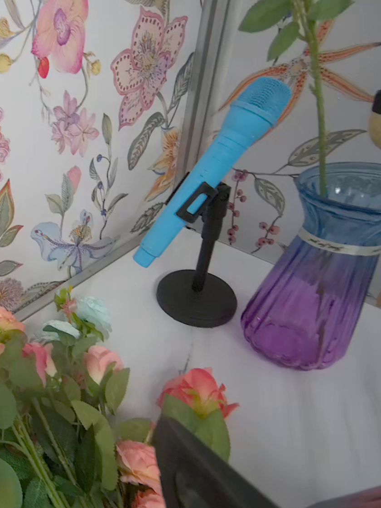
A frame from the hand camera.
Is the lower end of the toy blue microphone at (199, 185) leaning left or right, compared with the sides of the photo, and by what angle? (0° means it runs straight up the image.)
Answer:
37 deg left
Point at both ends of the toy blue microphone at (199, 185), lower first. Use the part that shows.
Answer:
(139, 264) and (277, 80)
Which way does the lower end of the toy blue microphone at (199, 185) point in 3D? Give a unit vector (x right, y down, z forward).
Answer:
[-0.59, 0.78, 0.18]
